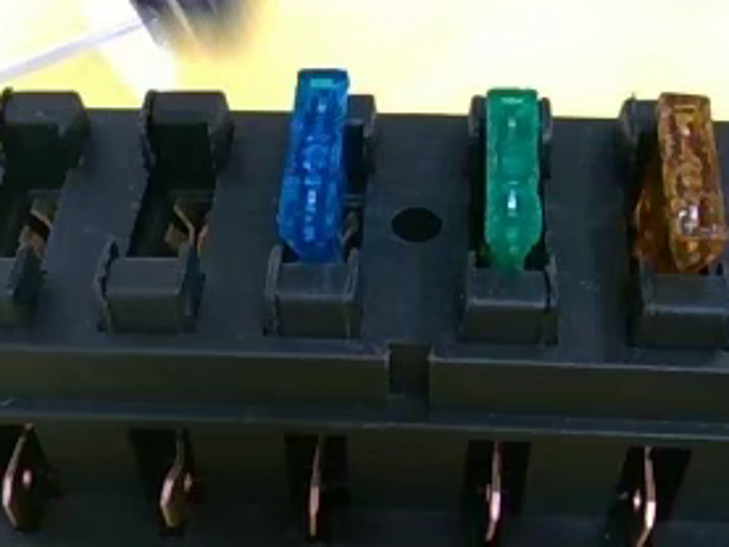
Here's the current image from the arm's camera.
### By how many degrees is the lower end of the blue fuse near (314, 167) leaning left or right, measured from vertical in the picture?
5 degrees left.

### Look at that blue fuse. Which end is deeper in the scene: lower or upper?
Upper.

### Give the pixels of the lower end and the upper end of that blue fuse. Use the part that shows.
(306, 261) and (323, 68)

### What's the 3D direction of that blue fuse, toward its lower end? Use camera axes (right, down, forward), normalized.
(-0.05, 0.76, -0.65)

